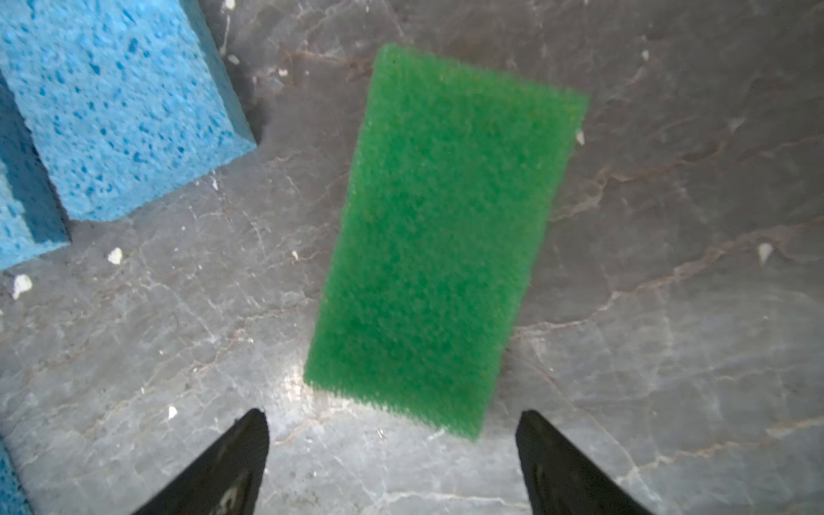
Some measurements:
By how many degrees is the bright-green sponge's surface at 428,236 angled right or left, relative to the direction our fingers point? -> left by 6 degrees
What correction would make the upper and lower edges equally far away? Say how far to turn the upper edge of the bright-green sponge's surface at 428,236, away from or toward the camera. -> turn it away from the camera by 2 degrees
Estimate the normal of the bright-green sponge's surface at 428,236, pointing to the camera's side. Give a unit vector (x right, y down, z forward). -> x=-0.03, y=0.10, z=-0.99
